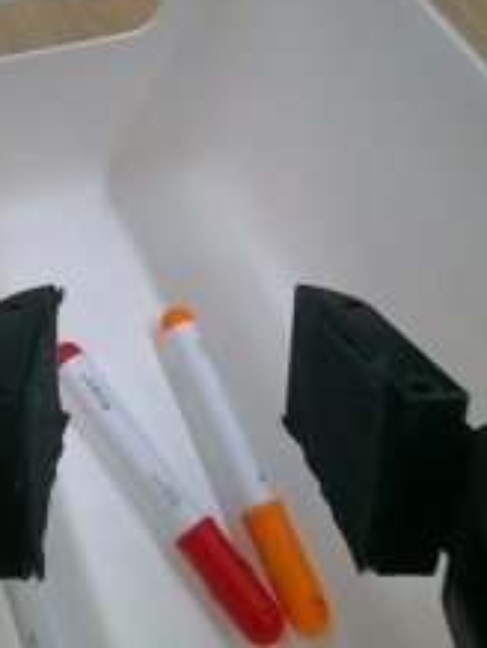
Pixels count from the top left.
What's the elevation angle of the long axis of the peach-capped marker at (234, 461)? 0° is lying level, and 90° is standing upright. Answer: 1 degree
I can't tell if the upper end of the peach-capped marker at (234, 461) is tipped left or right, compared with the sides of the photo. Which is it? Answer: left
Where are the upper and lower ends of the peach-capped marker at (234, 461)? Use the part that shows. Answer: (161, 313) and (317, 633)
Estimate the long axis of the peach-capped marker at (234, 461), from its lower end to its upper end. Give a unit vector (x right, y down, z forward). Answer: (-0.45, -0.84, 0.30)
